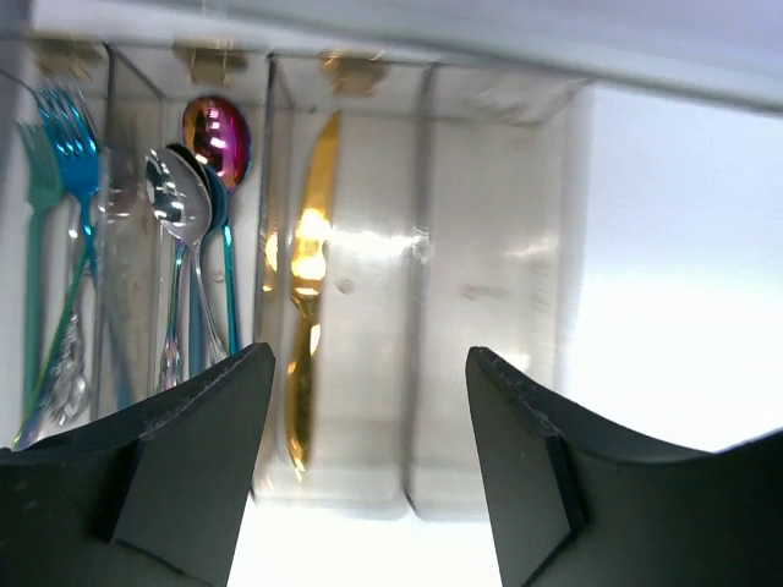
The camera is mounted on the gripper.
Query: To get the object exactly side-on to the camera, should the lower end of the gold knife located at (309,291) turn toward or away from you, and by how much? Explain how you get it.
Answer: Ends: lower (293,472); upper (325,110)
Axis, upper to lower (right, down, forward): (-0.09, 1.00, -0.02)
Result: Turn it away from me by 1°
